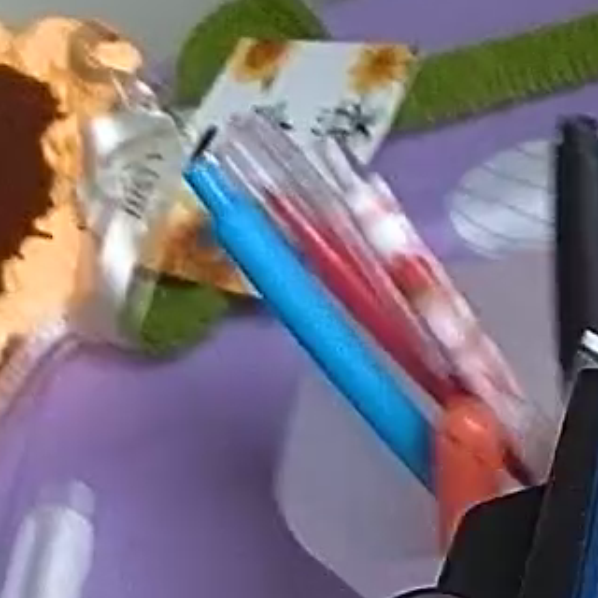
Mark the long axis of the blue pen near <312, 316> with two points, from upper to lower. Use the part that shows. <187, 153> and <444, 472>
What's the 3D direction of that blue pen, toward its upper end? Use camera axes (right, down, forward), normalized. (-0.61, -0.75, -0.25)
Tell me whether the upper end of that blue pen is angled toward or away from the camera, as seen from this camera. Toward.
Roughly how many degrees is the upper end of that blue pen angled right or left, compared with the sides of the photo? Left by 39 deg.
